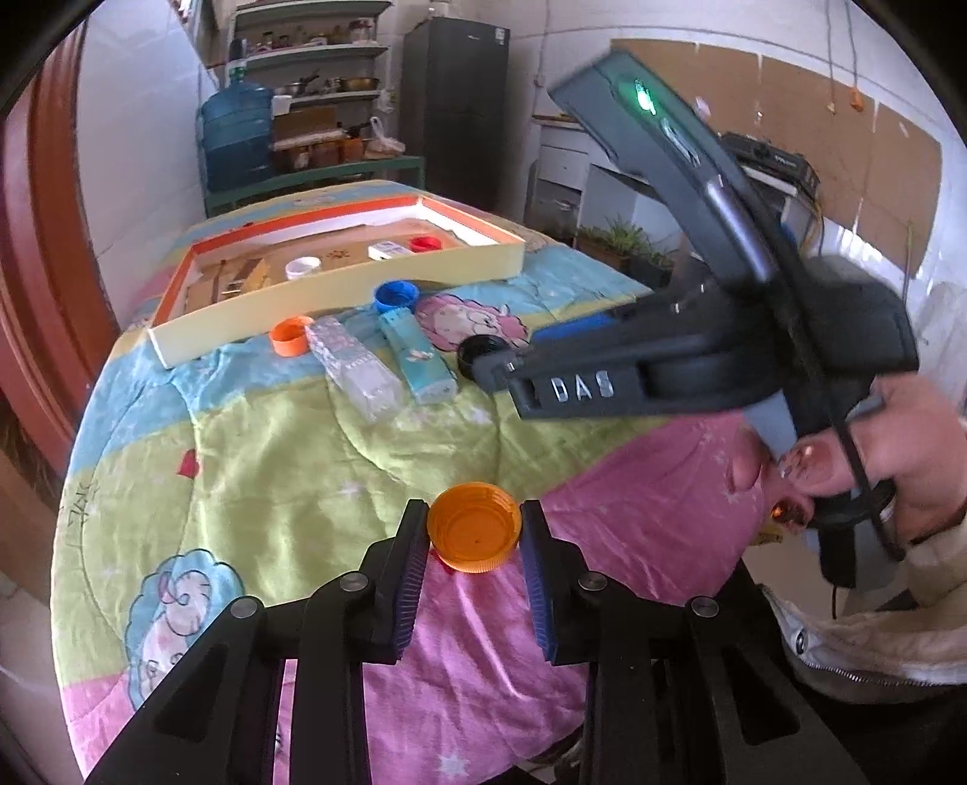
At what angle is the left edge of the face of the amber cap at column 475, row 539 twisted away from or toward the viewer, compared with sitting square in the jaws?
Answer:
0 deg
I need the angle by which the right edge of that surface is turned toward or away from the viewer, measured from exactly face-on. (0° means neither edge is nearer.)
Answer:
Away from the viewer by 1 deg
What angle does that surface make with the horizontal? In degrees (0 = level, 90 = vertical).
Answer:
9 deg
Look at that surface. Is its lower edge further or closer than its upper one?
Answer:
Closer
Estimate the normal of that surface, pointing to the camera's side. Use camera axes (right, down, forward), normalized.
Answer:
x=0.03, y=-0.65, z=-0.76
